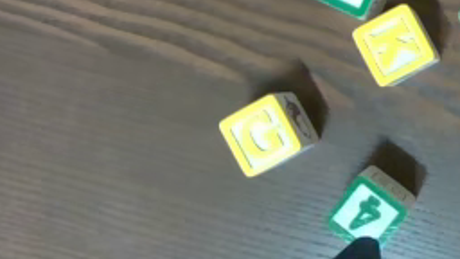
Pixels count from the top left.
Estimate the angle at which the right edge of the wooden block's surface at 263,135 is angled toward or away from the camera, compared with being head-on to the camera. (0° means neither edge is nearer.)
21 degrees toward.
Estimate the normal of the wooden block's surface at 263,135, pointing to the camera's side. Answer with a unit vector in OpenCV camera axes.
(-0.40, 0.07, -0.91)
